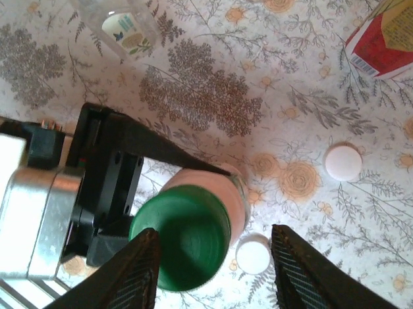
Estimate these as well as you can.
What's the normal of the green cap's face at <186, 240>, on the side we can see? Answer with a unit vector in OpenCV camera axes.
x=-0.08, y=-0.05, z=-1.00
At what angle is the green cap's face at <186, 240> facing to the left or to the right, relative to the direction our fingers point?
3° left
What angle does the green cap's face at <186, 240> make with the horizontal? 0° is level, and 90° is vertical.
3°
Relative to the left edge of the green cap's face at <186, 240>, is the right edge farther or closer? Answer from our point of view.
closer
